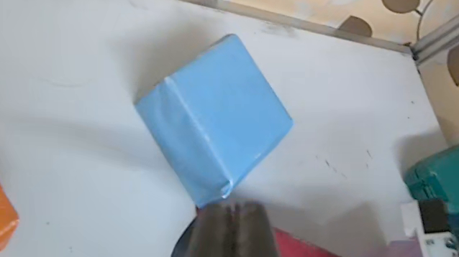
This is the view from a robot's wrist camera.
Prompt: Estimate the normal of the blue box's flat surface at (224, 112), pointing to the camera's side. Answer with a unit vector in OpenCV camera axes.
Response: [0.53, -0.36, -0.77]

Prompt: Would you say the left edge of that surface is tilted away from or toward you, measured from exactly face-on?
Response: Toward.

